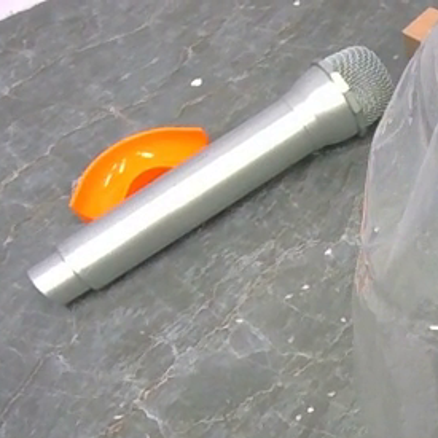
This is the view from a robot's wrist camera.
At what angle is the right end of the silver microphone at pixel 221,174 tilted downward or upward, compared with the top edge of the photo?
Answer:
up by 33 deg
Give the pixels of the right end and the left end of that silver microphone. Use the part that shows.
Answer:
385,67 and 41,292
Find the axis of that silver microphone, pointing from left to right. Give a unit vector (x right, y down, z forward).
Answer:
(0.81, -0.59, -0.02)
